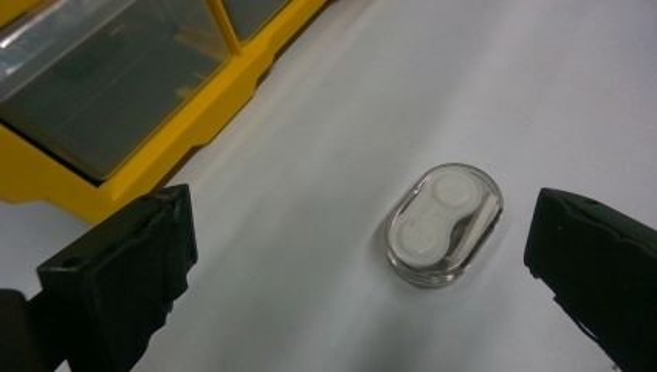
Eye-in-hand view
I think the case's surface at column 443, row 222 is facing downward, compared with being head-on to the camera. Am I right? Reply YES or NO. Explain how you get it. Normal (right, down, forward): [-0.10, -0.45, -0.89]
Result: NO
